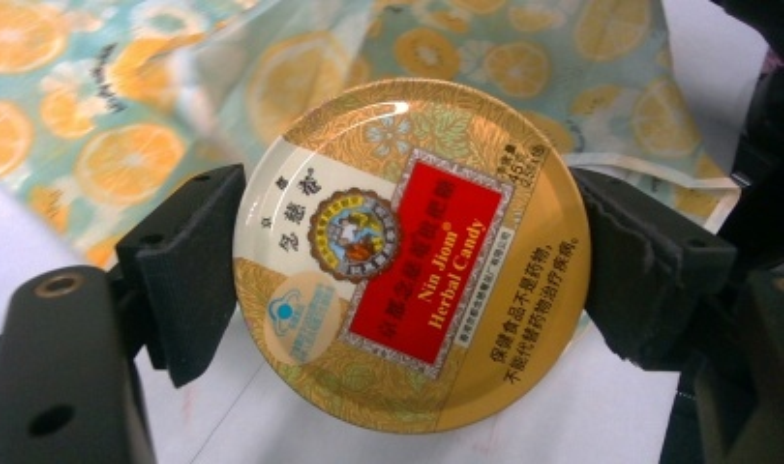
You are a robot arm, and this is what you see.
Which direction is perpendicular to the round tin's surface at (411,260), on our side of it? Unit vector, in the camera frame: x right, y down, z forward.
[0.04, 0.02, -1.00]
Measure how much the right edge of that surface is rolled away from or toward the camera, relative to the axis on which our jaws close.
0 deg
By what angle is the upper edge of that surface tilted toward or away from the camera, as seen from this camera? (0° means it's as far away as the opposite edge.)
5 deg toward
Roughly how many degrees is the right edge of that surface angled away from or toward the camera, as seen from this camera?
5 deg away
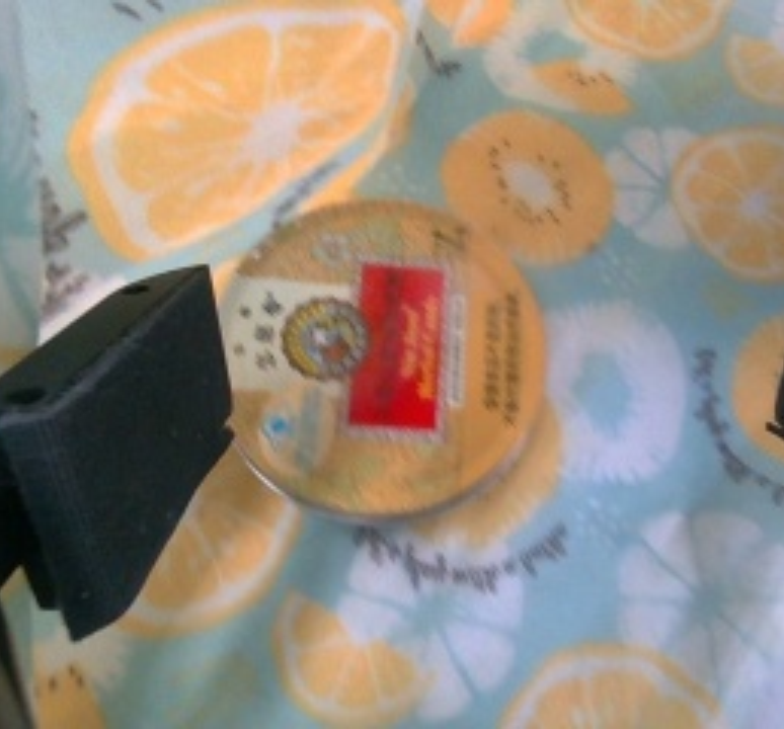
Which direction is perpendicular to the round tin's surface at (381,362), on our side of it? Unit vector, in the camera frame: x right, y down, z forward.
[0.04, -0.34, -0.94]
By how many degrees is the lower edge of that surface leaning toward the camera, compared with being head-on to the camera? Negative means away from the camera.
20
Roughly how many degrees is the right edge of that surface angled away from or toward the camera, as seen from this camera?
1 deg away
